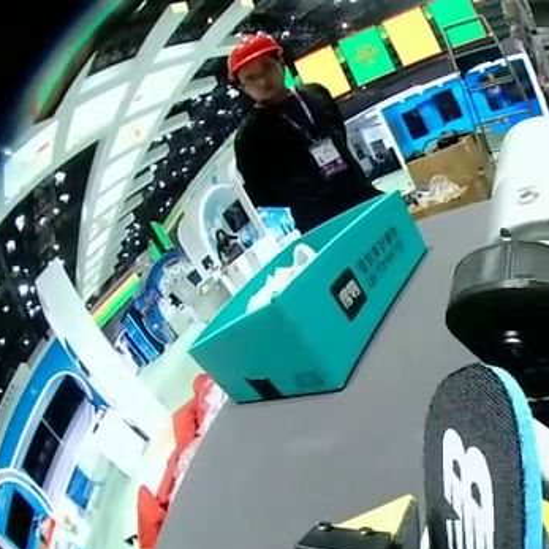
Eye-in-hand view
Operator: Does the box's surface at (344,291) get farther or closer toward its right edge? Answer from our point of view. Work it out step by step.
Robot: Normal (right, down, forward): x=0.55, y=-0.28, z=-0.79
Result: Farther.
